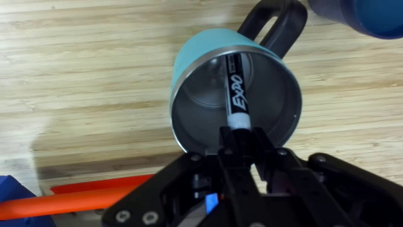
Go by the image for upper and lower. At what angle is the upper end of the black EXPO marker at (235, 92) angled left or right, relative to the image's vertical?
5 degrees left
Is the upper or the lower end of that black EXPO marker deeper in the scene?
Upper
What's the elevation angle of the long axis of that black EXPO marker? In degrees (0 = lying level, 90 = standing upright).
57 degrees
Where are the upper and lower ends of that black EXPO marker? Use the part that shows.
(232, 53) and (239, 130)
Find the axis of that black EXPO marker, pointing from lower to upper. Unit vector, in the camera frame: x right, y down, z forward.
(0.00, -0.86, 0.52)
